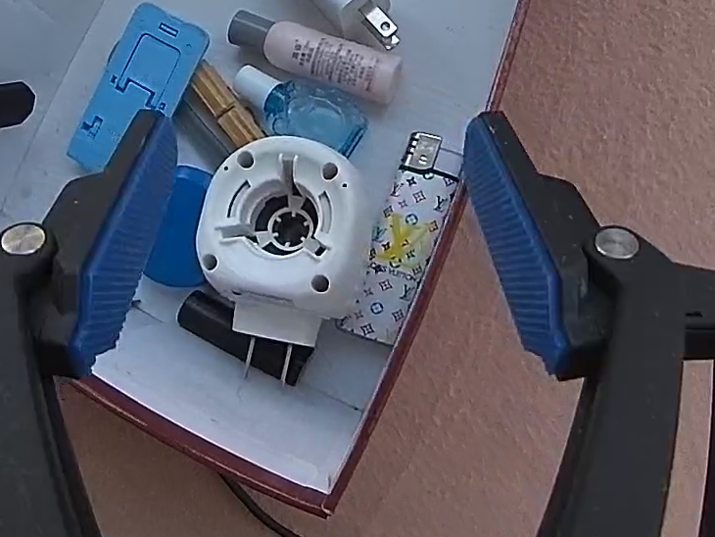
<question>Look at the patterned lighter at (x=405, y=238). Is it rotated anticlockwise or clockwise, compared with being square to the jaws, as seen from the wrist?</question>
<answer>Clockwise</answer>
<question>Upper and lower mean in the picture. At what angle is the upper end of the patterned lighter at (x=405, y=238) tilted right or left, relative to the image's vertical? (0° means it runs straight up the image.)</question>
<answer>Right by 21°</answer>
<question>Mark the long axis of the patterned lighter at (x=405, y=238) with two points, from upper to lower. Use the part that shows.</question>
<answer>(x=441, y=137) and (x=365, y=337)</answer>
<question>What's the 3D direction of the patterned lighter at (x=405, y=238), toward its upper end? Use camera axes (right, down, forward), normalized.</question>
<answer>(0.35, -0.94, 0.00)</answer>
